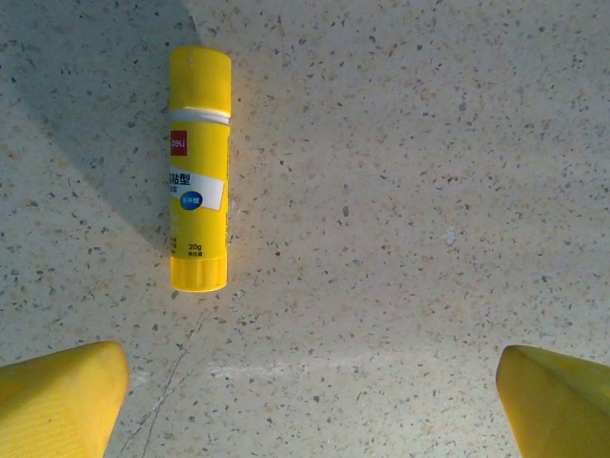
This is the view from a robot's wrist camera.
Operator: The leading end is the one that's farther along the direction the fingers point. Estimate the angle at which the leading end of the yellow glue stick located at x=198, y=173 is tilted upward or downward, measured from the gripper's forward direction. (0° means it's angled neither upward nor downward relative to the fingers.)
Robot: 71 degrees upward
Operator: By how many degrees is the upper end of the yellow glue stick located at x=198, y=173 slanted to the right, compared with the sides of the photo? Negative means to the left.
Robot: -2
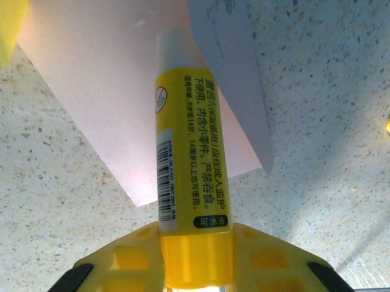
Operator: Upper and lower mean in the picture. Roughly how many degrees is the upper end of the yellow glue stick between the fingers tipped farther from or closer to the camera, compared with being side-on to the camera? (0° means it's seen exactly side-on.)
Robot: 12 degrees farther from the camera
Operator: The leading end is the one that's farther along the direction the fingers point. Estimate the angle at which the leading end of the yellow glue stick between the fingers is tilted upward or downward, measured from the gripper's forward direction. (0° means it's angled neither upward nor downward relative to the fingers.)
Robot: 53 degrees upward
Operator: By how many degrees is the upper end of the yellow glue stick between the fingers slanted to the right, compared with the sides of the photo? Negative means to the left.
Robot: -3
